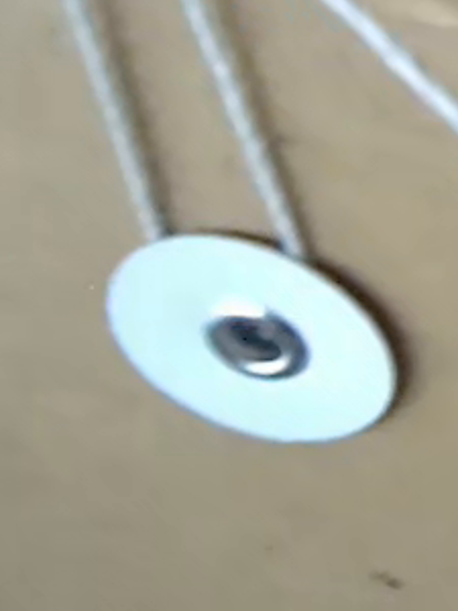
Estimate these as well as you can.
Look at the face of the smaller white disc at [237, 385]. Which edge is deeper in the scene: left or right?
the left edge
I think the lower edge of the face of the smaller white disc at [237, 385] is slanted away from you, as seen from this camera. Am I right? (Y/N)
Y
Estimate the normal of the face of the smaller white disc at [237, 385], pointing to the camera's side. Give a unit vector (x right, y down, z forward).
x=-0.46, y=0.71, z=-0.53
